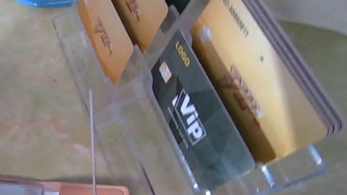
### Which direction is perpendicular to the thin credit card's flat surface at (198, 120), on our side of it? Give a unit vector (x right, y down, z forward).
x=-0.77, y=0.12, z=-0.62

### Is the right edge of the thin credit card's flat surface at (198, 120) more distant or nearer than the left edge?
nearer

